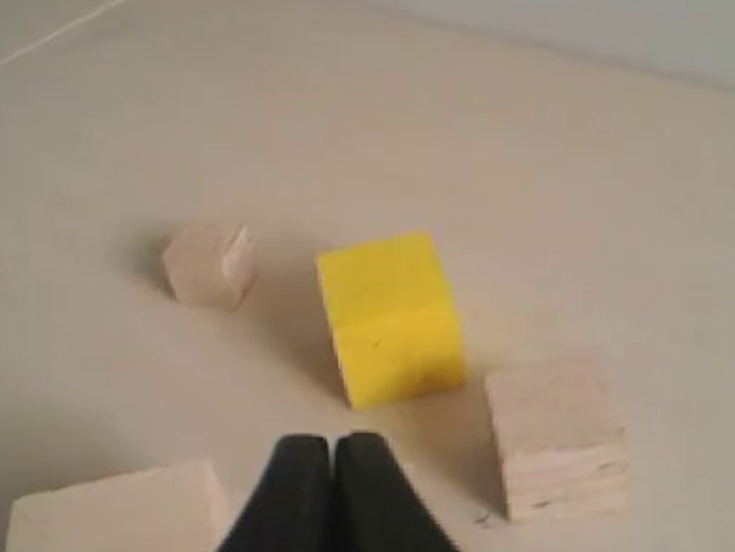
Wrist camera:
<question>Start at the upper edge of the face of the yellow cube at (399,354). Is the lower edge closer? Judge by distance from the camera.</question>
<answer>no</answer>
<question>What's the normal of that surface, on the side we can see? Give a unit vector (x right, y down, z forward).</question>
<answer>x=0.18, y=0.66, z=-0.73</answer>
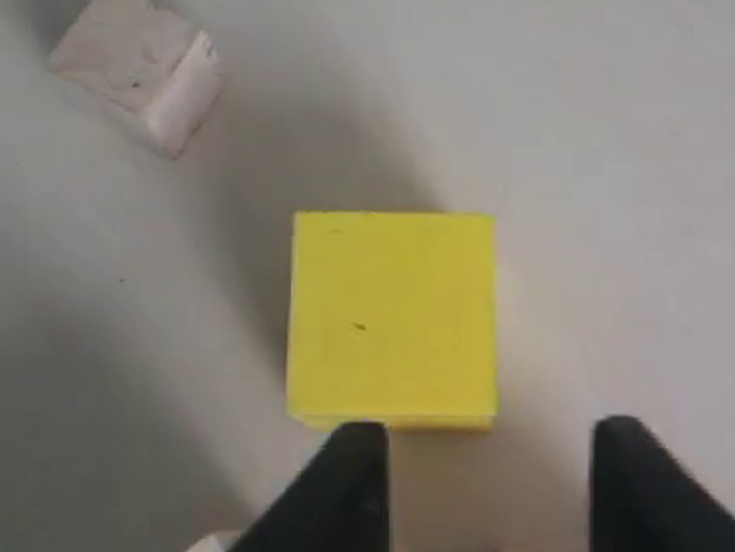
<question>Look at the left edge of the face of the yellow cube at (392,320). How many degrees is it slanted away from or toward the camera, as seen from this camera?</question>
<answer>away by 5 degrees</answer>
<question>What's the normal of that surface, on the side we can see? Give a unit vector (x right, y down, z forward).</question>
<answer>x=-0.11, y=-0.26, z=-0.96</answer>
